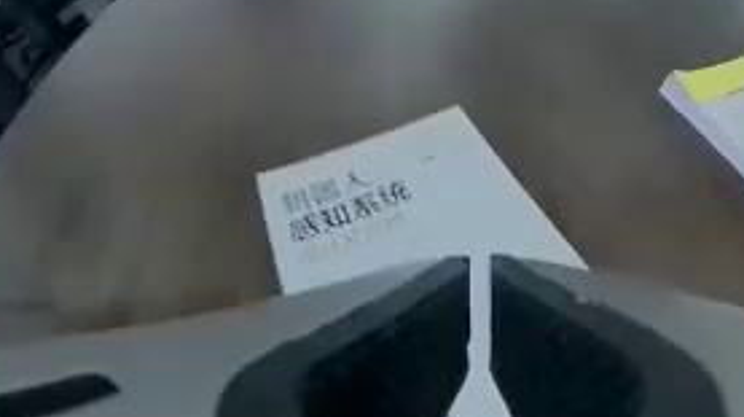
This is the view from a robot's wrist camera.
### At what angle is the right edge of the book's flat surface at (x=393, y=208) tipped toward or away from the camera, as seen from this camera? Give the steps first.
Normal (right, down, forward): x=-0.12, y=-0.55, z=-0.83
Result: toward the camera by 6 deg

